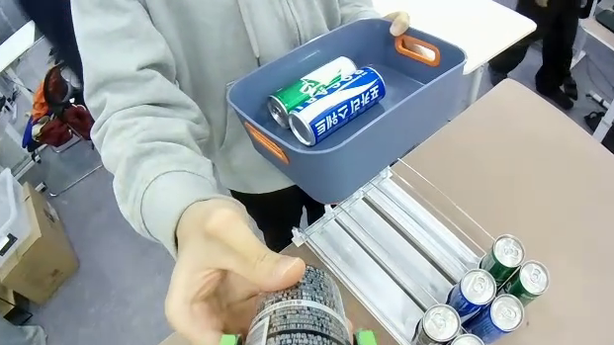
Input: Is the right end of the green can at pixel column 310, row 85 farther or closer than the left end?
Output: Farther
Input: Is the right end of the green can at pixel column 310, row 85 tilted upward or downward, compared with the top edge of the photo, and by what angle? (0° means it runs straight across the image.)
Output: 32 deg up
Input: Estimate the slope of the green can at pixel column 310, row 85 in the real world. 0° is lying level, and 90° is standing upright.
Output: 1 deg
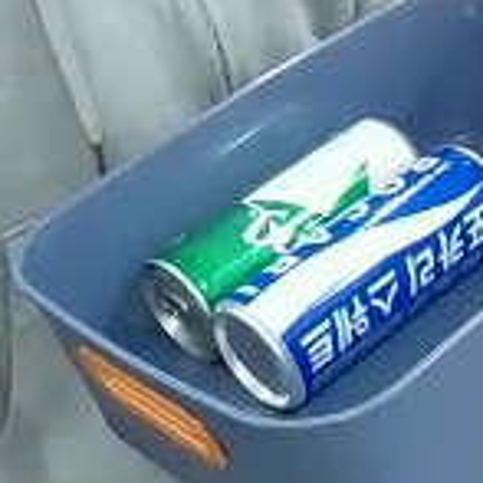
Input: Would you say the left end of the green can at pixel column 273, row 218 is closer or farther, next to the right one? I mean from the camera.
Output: Closer
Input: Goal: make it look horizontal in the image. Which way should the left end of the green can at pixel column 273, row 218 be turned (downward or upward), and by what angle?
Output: Turn it 36 deg up
